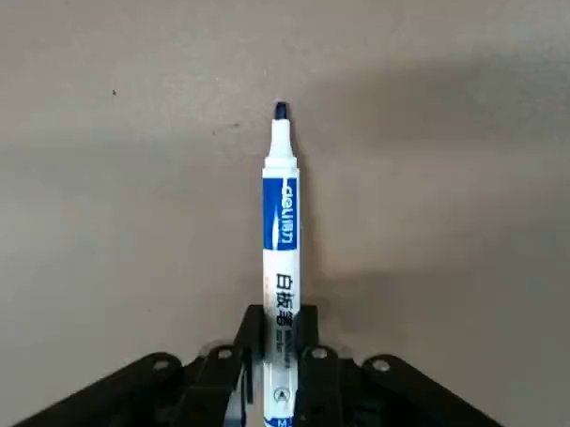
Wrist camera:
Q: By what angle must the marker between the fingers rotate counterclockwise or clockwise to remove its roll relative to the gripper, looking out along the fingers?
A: 0 deg
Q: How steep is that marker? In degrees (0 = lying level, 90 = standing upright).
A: 12 deg
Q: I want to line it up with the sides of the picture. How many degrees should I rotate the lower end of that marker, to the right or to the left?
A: 0 deg
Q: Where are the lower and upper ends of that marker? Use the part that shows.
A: (281, 426) and (280, 102)
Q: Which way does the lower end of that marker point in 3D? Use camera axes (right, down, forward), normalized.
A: x=0.00, y=1.00, z=0.06
